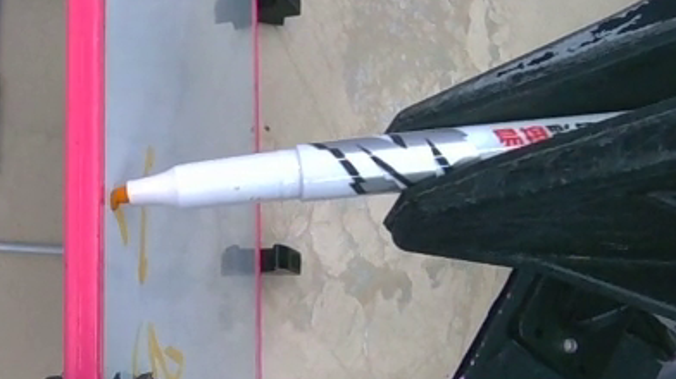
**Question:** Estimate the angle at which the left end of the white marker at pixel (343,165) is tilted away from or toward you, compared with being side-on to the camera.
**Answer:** 8° toward

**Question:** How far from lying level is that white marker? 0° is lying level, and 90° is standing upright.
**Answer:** 24°

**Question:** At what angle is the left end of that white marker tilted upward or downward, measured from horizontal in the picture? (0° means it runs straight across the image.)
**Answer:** 9° down

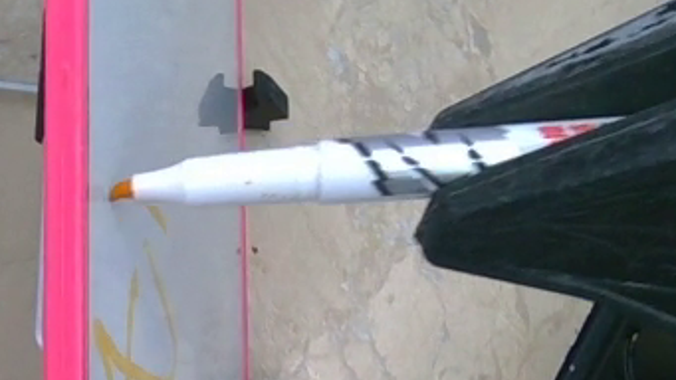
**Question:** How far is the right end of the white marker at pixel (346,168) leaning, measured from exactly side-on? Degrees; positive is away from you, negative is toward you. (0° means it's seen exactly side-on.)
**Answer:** 1

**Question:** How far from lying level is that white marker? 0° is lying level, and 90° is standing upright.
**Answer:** 29°

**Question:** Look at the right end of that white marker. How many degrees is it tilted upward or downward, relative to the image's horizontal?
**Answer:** 7° up

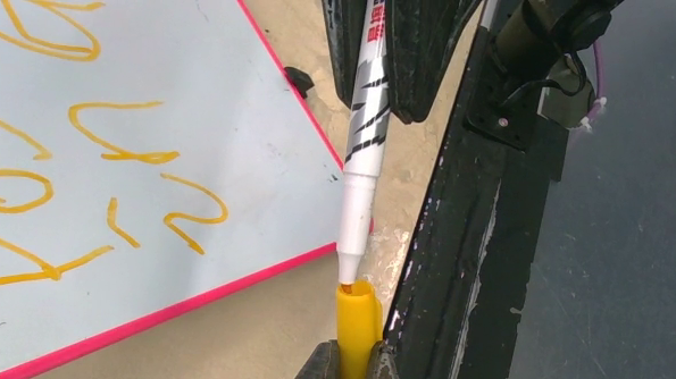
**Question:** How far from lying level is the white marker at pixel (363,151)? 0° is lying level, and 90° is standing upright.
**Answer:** 30°

